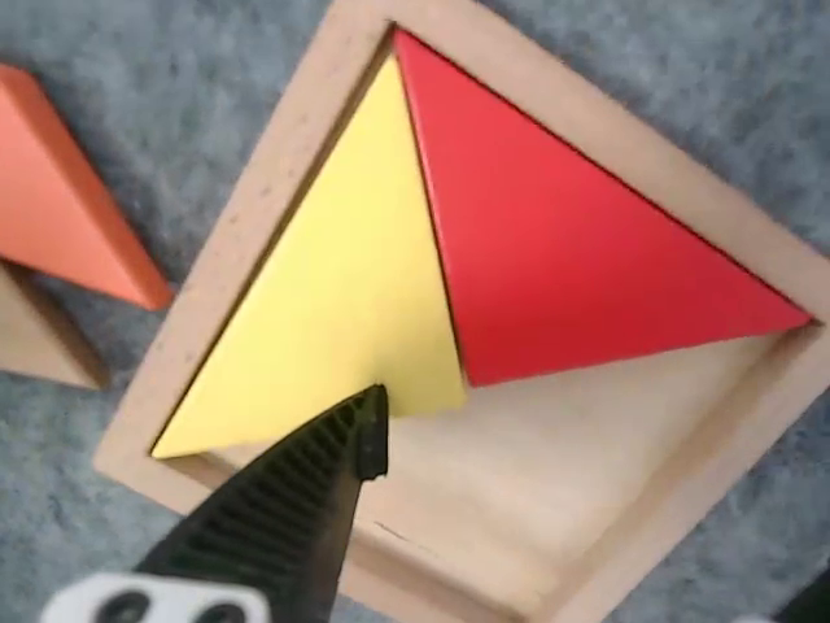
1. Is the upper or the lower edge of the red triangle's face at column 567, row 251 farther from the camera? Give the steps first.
Normal (right, down, forward): x=-0.04, y=0.32, z=-0.95
Result: the lower edge
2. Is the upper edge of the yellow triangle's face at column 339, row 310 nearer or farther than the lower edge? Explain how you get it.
Normal (right, down, forward): x=-0.05, y=0.35, z=-0.94
Result: nearer
